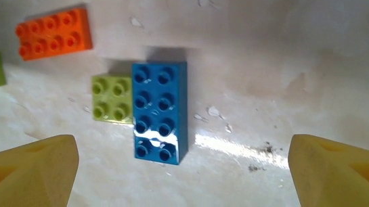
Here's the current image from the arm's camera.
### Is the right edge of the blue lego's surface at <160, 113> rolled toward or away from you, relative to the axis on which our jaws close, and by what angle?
Toward by 17 deg

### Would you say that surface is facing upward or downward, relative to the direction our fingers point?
Up

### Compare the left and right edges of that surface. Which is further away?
Left

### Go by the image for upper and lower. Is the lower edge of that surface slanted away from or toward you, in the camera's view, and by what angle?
Away by 17 deg

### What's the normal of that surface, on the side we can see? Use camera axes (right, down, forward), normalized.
x=-0.28, y=0.25, z=-0.93

